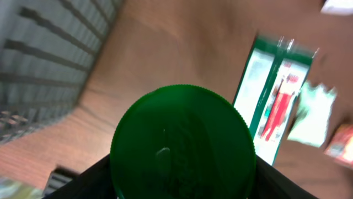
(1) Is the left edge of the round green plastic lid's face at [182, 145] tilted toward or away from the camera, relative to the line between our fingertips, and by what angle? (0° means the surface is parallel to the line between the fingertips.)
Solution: 1 degree away from the camera
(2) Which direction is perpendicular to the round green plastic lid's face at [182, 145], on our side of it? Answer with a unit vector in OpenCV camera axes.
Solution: x=-0.01, y=-0.25, z=-0.97
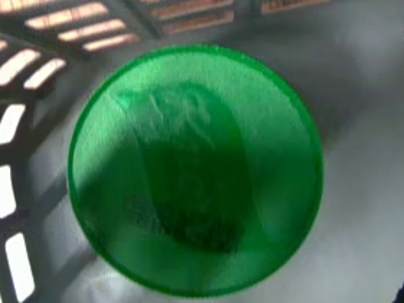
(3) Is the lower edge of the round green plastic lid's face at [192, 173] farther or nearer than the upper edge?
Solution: Farther
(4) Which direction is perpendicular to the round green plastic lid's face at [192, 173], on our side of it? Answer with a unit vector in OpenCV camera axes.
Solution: x=-0.03, y=0.11, z=-0.99
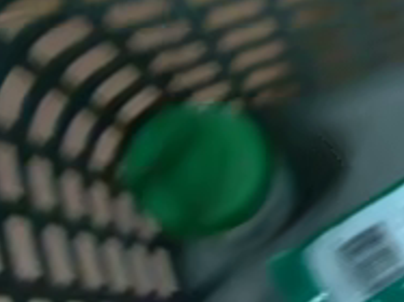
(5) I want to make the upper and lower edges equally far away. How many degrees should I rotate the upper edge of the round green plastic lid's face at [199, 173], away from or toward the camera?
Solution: Turn it 15 degrees toward the camera
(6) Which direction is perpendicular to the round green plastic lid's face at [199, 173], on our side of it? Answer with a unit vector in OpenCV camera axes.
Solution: x=-0.28, y=-0.27, z=-0.92
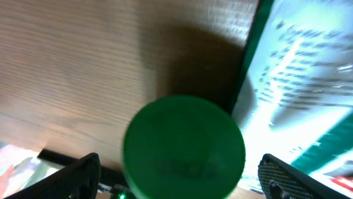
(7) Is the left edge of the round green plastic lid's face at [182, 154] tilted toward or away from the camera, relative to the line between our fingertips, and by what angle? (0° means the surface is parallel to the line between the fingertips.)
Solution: 1 degree toward the camera
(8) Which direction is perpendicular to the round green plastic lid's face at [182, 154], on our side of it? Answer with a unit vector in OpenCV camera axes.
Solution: x=0.02, y=-0.37, z=-0.93
